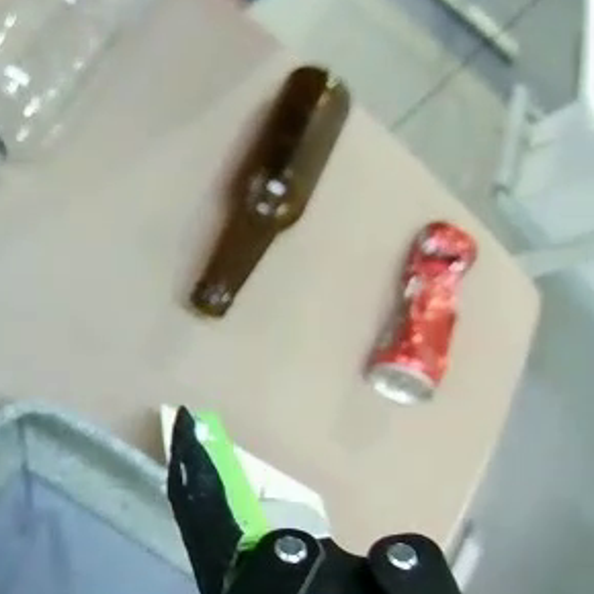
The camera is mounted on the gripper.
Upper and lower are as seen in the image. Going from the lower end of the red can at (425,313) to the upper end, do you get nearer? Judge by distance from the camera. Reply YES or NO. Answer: NO
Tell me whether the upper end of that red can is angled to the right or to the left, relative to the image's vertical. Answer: to the right
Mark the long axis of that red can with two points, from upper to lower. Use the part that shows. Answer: (446,222) and (399,404)
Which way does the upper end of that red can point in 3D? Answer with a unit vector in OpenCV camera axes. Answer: (0.31, -0.87, 0.39)
